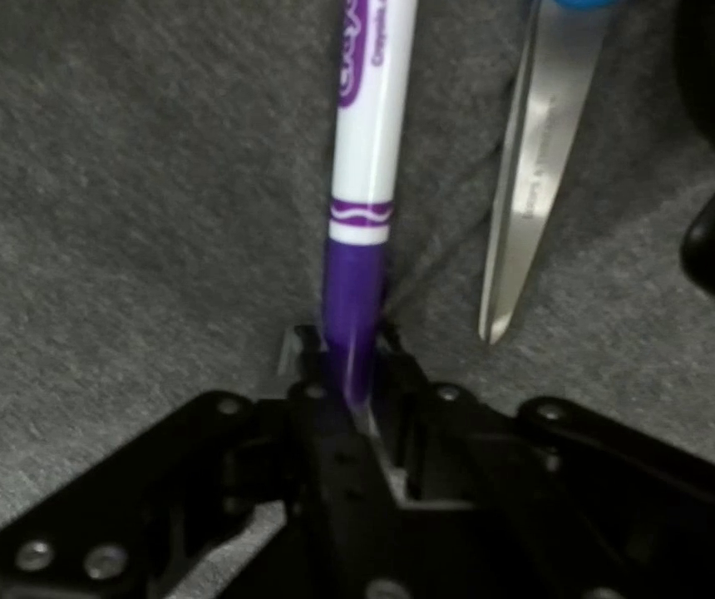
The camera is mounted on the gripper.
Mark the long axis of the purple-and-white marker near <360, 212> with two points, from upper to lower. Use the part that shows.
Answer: <379, 0> and <343, 404>
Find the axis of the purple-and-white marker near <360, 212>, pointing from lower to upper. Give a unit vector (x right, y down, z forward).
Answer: (0.08, -0.93, -0.37)
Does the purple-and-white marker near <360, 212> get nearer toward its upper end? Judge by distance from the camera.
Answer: yes
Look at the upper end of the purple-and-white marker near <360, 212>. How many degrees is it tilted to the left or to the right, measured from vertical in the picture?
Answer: 5 degrees right
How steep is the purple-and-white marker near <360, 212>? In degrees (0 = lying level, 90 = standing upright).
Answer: 2 degrees
